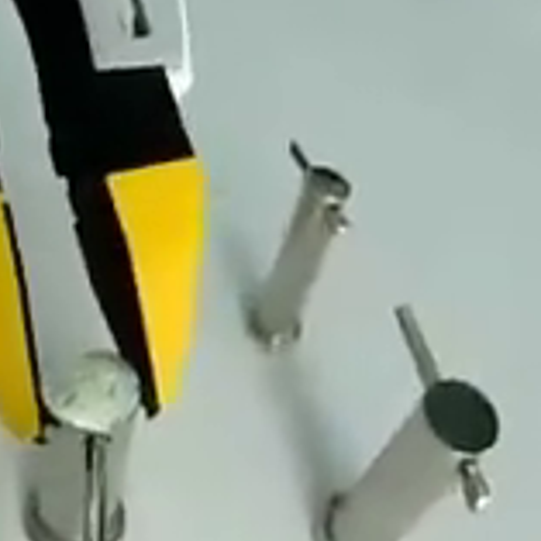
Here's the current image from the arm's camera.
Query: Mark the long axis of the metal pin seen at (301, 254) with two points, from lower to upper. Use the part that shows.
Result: (263, 346) and (337, 162)
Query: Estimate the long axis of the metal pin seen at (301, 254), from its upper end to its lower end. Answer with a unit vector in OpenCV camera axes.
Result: [-0.26, 0.68, 0.69]
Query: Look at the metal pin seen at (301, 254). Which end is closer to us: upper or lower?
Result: the upper end
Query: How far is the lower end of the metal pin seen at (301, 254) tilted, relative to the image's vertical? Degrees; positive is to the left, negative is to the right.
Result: 22
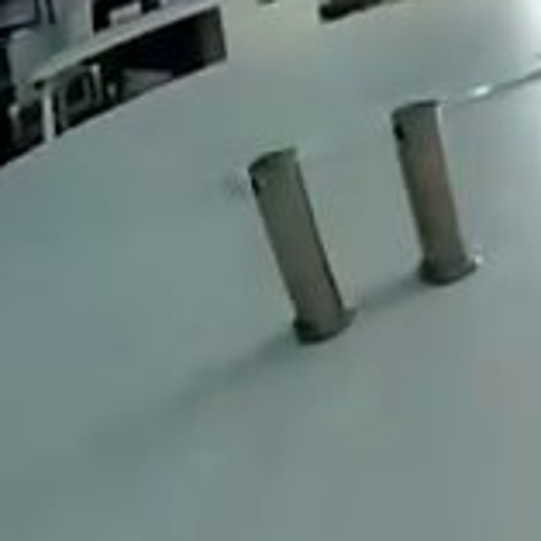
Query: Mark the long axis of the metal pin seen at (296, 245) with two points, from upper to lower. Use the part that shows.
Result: (268, 153) and (329, 336)
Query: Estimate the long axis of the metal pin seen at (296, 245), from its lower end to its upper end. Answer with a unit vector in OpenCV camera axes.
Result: [-0.35, -0.87, -0.34]
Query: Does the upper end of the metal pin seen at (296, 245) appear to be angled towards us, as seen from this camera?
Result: yes
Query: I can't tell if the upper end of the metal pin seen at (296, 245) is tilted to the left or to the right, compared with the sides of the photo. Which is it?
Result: to the left
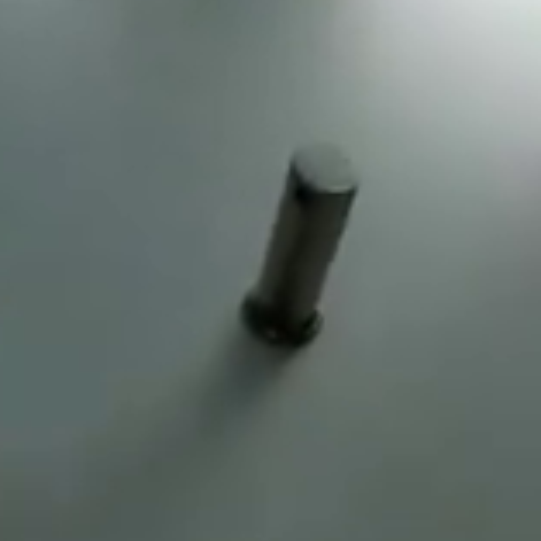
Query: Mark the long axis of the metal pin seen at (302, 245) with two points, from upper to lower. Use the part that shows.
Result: (332, 147) and (272, 342)
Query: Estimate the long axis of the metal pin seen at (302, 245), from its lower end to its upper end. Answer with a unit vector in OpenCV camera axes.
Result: [0.19, -0.66, -0.72]
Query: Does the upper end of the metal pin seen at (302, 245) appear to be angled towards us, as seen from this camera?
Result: yes
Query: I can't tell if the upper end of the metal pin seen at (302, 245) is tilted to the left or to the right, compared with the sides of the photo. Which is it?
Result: to the right
